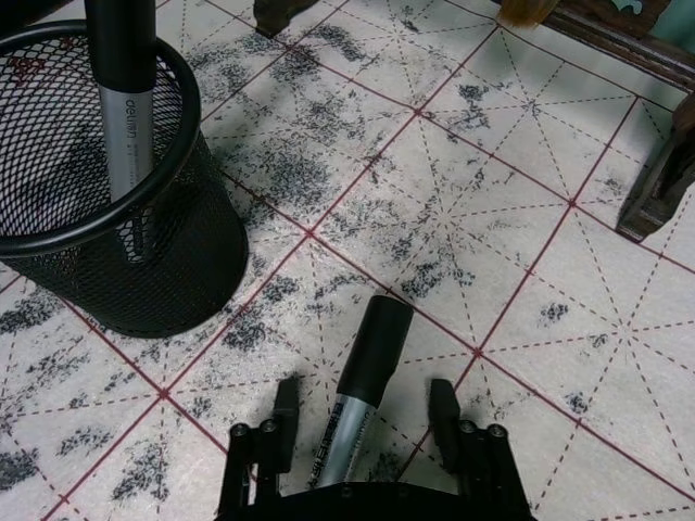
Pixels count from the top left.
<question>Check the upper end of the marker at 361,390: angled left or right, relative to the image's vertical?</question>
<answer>right</answer>
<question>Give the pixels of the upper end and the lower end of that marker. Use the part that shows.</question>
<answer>396,299 and 321,492</answer>
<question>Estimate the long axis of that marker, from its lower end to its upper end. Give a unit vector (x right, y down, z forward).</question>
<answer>(0.38, -0.86, 0.35)</answer>
